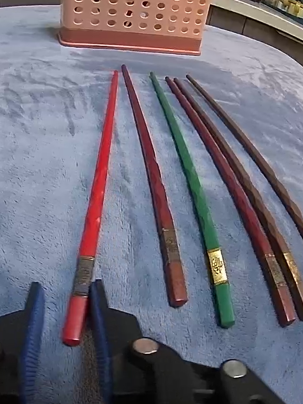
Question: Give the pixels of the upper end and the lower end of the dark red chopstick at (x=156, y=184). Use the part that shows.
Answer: (x=123, y=65) and (x=178, y=307)

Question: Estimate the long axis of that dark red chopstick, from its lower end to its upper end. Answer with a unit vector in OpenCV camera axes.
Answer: x=-0.15, y=-0.75, z=0.64

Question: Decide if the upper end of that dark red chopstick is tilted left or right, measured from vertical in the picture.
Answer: Left.

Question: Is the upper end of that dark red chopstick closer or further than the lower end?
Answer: Further.

